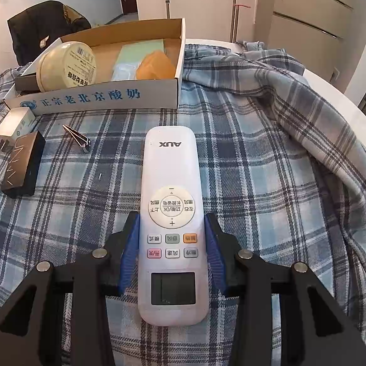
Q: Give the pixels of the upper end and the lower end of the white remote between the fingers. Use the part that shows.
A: x=169, y=126 and x=174, y=325
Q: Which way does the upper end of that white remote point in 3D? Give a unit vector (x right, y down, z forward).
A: [-0.06, -0.89, 0.45]
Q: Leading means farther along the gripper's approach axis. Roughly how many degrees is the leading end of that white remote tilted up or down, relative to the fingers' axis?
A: 43 degrees up
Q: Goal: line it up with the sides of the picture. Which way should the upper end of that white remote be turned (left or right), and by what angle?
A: turn it 2 degrees right
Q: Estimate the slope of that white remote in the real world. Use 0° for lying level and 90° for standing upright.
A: 1 degree
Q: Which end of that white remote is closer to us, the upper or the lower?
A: lower
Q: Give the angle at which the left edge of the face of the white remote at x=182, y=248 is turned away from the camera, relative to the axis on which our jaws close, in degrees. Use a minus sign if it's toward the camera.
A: 3
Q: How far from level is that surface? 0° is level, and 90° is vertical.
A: 1 degree
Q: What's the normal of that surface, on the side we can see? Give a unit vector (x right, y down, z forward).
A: [0.02, -0.46, -0.89]
